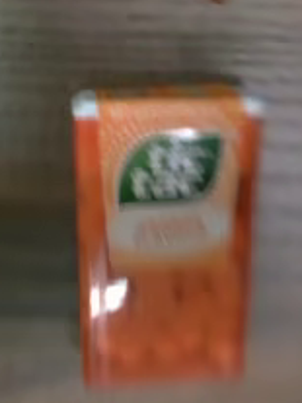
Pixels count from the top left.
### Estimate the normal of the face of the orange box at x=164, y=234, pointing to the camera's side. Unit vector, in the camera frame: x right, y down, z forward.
[0.19, 0.33, -0.92]

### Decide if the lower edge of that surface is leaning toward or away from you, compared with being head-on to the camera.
Away

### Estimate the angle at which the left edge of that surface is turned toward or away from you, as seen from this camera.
13 degrees toward

